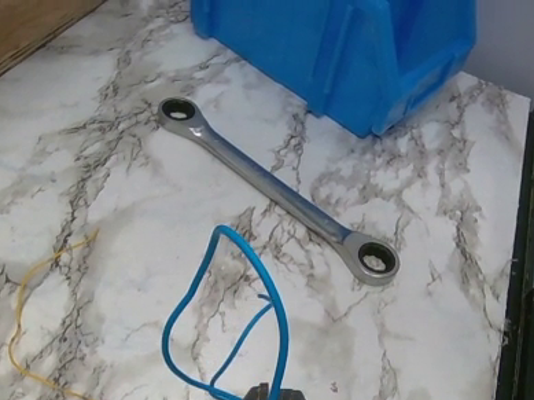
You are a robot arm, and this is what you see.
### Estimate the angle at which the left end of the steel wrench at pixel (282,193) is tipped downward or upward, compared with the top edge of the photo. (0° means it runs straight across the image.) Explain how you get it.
Ends: left (161,103); right (393,277)
Result: up by 37 deg

